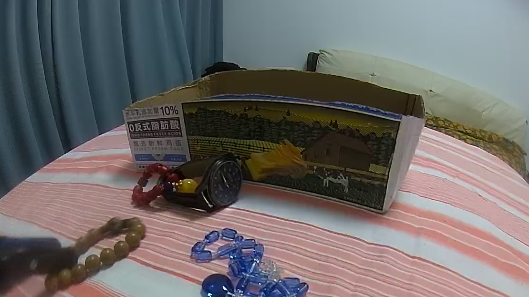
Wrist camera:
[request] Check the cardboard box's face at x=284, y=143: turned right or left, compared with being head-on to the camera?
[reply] left
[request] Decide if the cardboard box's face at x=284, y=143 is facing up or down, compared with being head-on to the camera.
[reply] down
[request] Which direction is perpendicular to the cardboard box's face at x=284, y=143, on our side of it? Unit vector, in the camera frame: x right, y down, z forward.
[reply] x=-0.41, y=0.30, z=-0.86
